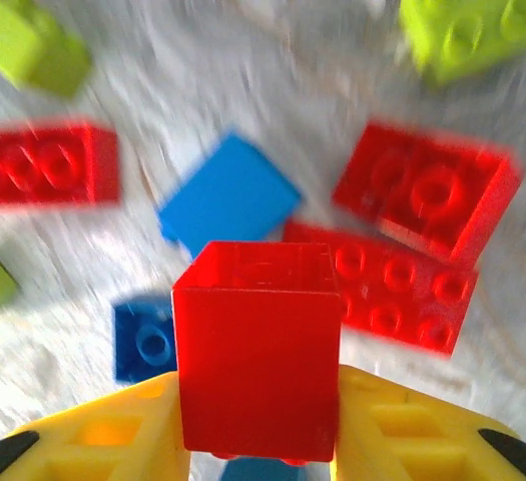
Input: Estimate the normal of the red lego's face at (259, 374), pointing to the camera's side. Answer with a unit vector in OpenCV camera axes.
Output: x=-0.08, y=0.26, z=-0.96
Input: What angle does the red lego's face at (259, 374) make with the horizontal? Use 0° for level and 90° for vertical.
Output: 11 degrees
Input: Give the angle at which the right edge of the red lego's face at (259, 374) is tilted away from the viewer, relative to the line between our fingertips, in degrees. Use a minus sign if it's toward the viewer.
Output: -6
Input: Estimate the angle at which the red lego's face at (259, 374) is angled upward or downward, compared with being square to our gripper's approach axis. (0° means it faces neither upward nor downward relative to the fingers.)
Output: up by 10 degrees
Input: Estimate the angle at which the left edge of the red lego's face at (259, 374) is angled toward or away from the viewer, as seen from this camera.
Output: away by 6 degrees
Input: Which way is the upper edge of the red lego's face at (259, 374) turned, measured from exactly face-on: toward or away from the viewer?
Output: toward
